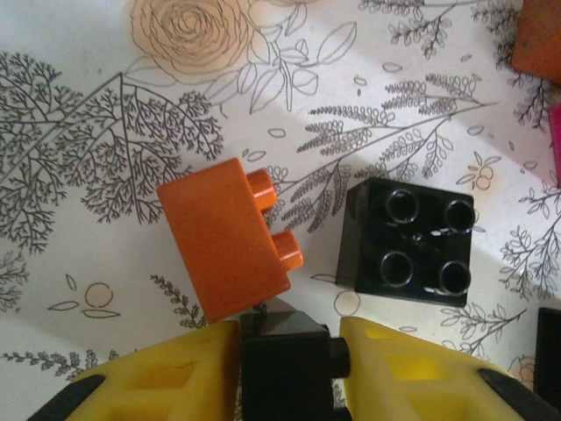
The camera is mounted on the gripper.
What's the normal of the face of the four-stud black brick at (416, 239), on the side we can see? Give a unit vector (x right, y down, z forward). x=0.06, y=-0.14, z=-0.99
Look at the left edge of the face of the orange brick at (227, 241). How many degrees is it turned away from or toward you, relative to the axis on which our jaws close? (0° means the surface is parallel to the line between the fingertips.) 6° toward
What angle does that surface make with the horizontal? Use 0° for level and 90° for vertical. 2°
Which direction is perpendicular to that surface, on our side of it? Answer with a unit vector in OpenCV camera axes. x=0.09, y=-0.13, z=-0.99
